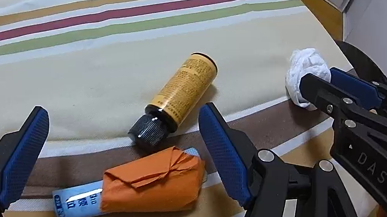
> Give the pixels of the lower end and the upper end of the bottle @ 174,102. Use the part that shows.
138,146 and 208,56
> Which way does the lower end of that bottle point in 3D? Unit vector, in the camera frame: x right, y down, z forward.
x=-0.53, y=0.75, z=-0.40
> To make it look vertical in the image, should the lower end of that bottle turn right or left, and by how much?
Turn it 38° right
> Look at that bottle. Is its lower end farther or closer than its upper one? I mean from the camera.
Closer
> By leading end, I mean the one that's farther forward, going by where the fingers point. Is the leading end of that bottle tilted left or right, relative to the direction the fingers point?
Right
